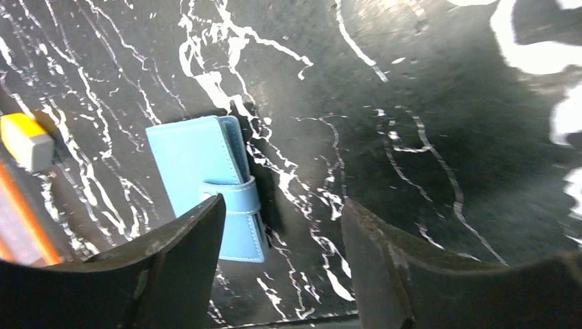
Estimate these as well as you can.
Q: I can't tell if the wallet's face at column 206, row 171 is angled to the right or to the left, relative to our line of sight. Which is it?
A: to the left
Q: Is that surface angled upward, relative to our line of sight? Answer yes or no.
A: no
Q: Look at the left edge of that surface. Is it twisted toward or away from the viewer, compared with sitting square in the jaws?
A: away from the viewer
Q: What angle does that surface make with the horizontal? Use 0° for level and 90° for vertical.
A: 1°
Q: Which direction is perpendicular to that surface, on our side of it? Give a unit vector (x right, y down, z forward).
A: x=-0.44, y=0.37, z=-0.82
